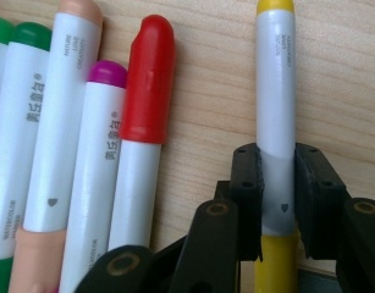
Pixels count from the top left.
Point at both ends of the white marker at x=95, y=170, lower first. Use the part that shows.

x=80, y=290 and x=110, y=61

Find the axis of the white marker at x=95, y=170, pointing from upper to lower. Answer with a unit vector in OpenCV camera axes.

[-0.13, 0.99, 0.06]

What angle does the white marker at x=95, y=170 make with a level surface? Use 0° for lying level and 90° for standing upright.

1°

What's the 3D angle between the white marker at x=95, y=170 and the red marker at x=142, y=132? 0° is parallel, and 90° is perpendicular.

2°

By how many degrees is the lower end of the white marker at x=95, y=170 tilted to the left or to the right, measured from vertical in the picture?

7° to the left

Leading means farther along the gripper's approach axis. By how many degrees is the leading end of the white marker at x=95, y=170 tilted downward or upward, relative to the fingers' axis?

73° upward

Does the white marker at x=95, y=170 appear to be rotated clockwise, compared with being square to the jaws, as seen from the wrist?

Yes

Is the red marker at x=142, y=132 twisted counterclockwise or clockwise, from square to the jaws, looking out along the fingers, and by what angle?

9° clockwise

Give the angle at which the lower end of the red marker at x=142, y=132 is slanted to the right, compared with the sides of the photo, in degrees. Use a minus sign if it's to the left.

-8

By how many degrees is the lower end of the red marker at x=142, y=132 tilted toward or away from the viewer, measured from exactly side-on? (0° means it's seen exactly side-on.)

5° away from the viewer

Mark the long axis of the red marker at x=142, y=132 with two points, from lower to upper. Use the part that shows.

x=125, y=249 and x=159, y=16

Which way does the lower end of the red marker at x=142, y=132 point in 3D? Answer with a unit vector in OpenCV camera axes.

[-0.15, 0.98, 0.10]

